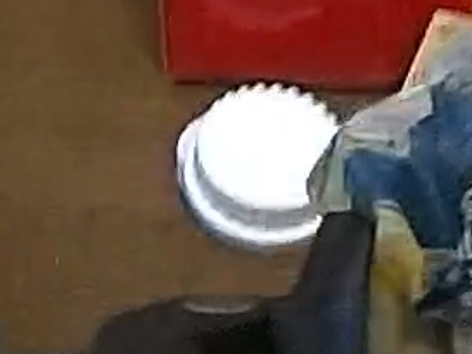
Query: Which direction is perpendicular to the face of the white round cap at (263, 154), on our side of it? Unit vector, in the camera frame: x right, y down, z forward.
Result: [0.03, -0.50, -0.86]
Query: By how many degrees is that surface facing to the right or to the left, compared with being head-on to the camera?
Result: 3° right
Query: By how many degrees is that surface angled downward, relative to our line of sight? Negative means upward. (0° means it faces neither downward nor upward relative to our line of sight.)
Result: -31
